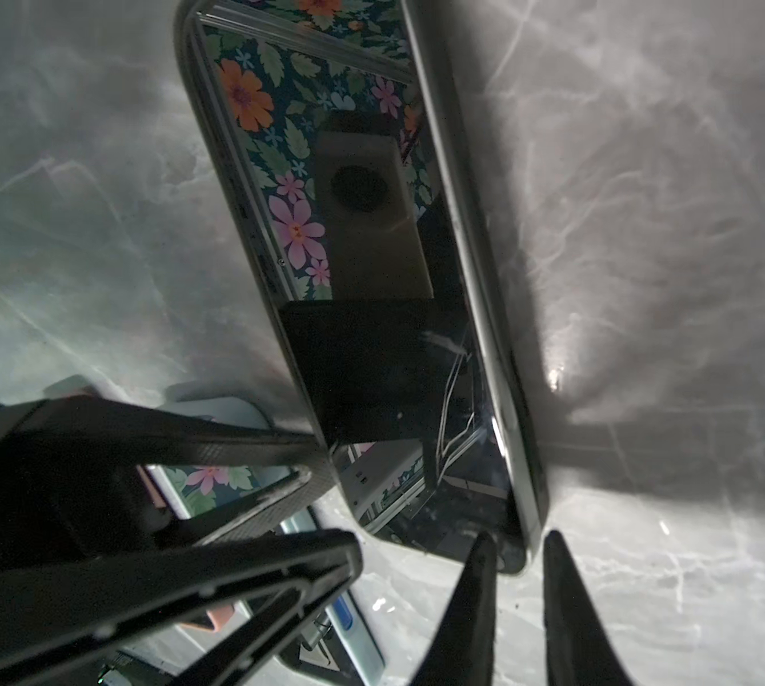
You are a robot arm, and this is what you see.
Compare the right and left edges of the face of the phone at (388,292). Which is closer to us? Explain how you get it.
Normal (right, down, forward): x=-0.60, y=0.33, z=-0.73
Result: The right edge
